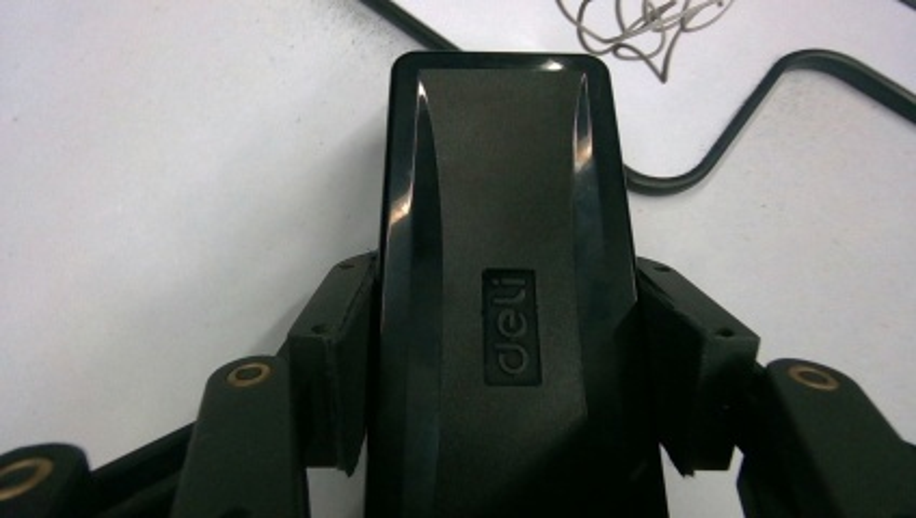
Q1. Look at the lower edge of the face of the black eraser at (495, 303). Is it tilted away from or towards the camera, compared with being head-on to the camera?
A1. towards

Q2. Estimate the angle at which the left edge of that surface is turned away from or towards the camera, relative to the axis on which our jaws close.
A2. 2° towards

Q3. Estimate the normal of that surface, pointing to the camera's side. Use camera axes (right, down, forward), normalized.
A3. [0.03, -0.31, -0.95]

